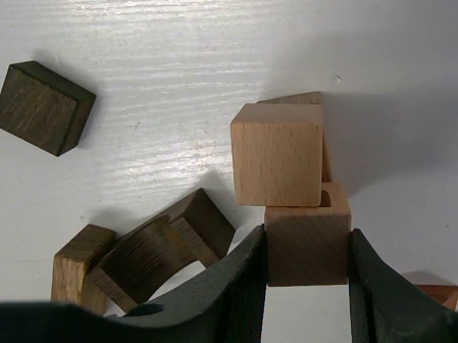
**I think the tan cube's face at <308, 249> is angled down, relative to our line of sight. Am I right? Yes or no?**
Yes.

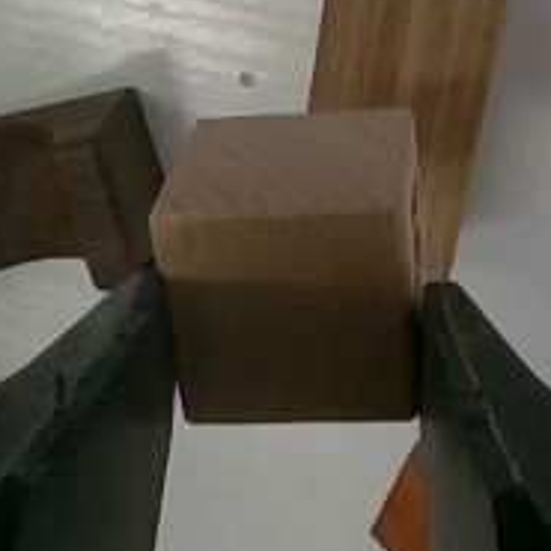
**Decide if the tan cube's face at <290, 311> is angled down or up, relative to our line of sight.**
Down.

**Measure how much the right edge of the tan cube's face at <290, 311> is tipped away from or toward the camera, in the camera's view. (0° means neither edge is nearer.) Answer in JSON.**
{"direction": "toward", "degrees": 9}

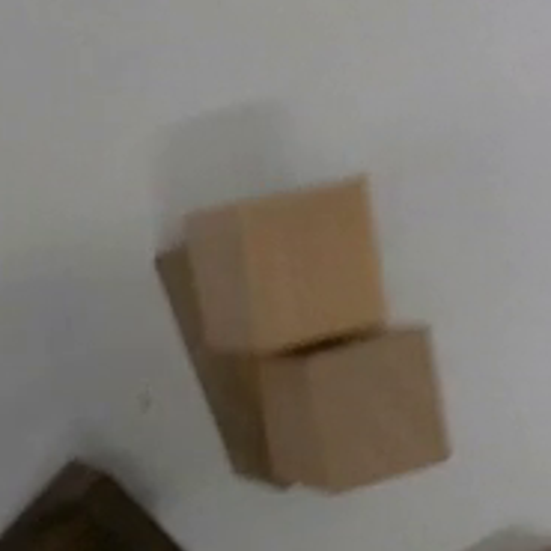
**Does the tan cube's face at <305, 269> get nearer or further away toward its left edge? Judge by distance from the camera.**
Nearer.

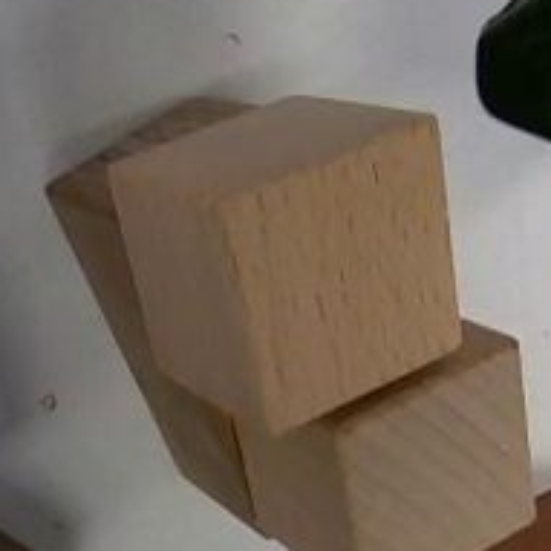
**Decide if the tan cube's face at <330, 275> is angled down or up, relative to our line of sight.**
Down.

